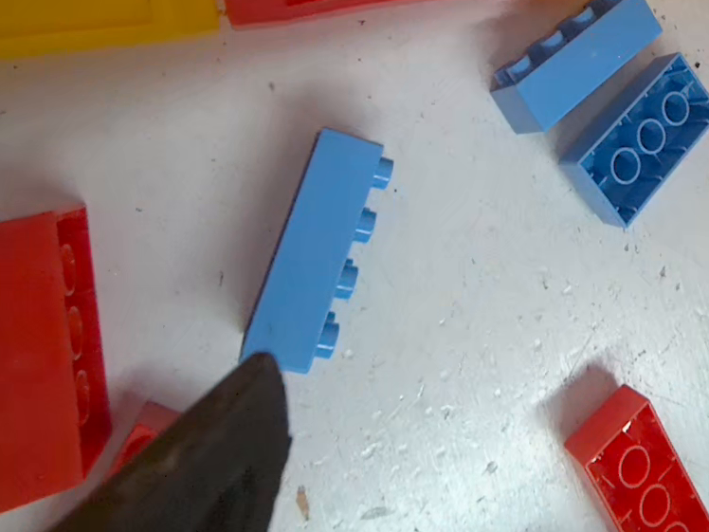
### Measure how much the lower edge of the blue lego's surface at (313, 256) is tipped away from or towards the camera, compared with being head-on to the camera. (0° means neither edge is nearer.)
away by 8 degrees

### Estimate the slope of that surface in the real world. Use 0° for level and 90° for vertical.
1 degree

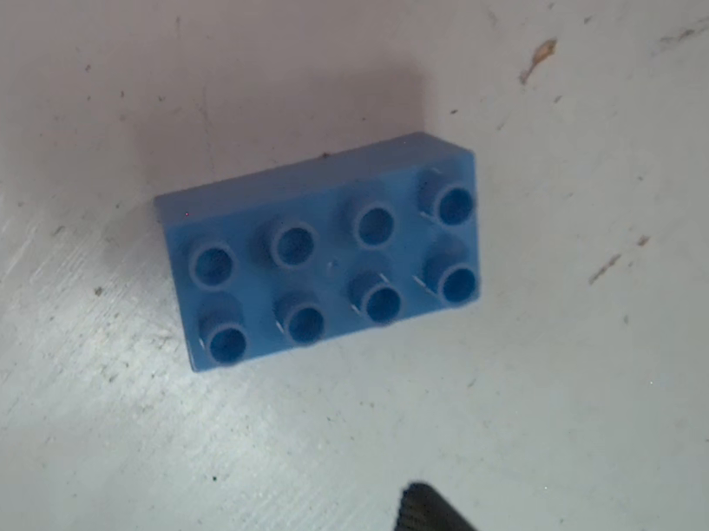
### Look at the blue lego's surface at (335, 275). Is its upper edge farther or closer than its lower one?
closer

